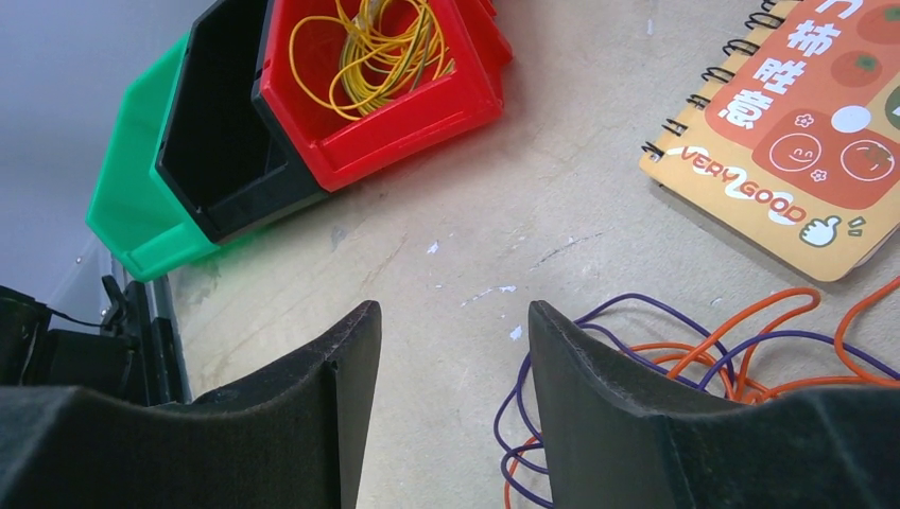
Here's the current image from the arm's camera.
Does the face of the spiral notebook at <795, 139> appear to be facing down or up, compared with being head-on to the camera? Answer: up
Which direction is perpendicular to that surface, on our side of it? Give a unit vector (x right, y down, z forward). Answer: x=-0.58, y=-0.30, z=-0.76
